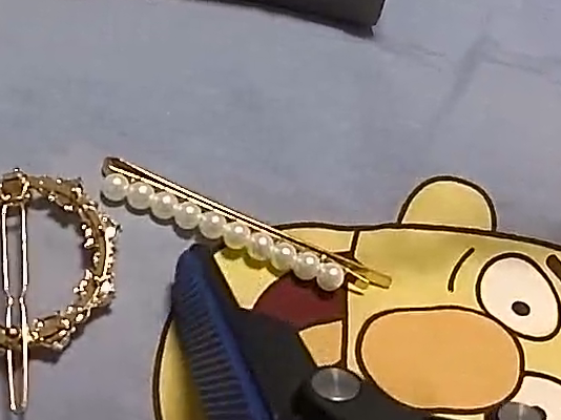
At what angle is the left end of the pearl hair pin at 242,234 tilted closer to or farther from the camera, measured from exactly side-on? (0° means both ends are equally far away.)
Closer to the camera by 2 degrees
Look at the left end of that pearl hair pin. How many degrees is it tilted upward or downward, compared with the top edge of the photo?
Upward by 23 degrees
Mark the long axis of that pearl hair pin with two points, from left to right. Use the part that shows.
99,172 and 385,295
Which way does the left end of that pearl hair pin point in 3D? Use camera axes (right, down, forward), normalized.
x=-0.92, y=-0.39, z=-0.07
